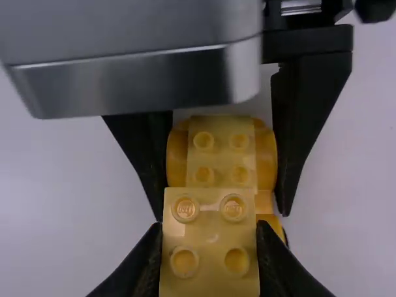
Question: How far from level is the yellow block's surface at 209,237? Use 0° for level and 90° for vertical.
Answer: 3°

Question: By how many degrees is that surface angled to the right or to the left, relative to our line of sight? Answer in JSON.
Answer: {"direction": "none", "degrees": 0}

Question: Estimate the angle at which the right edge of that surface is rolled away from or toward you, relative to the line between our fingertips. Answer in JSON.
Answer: {"direction": "away", "degrees": 1}

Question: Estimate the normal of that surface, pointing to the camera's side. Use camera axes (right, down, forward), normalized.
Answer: x=-0.04, y=-0.37, z=-0.93

